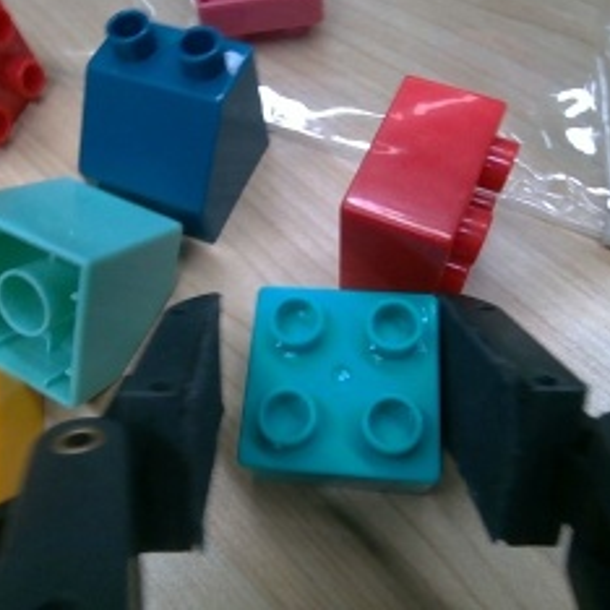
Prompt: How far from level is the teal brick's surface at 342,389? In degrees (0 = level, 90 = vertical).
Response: 1 degree

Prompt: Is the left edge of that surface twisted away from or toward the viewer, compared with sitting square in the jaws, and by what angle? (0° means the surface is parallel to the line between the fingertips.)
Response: away from the viewer by 5 degrees

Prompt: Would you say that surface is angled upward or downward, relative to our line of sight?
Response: upward

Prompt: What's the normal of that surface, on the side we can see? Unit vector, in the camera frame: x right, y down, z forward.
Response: (-0.04, -0.38, -0.92)

